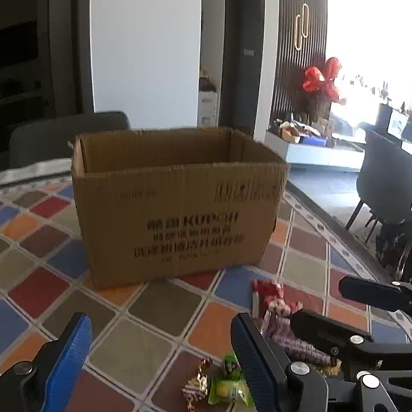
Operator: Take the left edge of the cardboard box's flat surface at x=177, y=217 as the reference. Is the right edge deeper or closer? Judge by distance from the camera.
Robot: deeper
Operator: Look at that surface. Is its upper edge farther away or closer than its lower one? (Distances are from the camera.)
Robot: closer
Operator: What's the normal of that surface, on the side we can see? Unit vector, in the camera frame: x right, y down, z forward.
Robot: x=0.35, y=0.53, z=-0.77
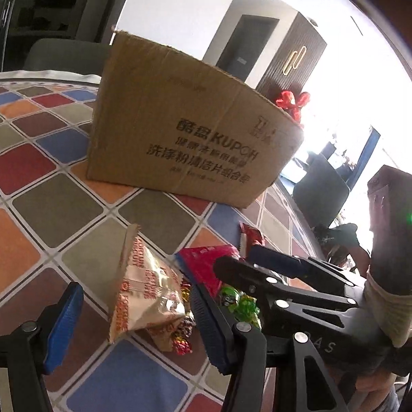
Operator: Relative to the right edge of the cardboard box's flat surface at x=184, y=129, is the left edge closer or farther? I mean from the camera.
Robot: closer
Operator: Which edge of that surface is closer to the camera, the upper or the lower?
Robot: the upper edge
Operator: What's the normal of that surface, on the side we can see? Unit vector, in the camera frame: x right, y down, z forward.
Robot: x=0.27, y=0.77, z=-0.58
